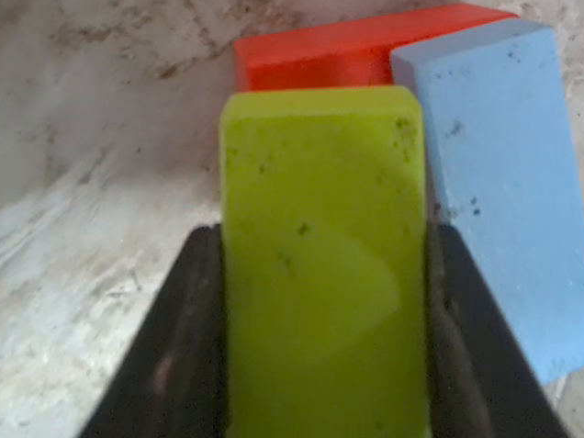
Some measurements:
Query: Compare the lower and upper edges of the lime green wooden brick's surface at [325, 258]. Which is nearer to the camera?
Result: upper
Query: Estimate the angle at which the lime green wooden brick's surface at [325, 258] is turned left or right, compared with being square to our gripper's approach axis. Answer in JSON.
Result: {"direction": "left", "degrees": 4}
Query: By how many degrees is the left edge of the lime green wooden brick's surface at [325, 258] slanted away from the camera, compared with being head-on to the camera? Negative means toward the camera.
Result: 4
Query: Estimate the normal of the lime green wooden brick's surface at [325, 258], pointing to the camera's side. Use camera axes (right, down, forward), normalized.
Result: x=-0.11, y=0.27, z=-0.96
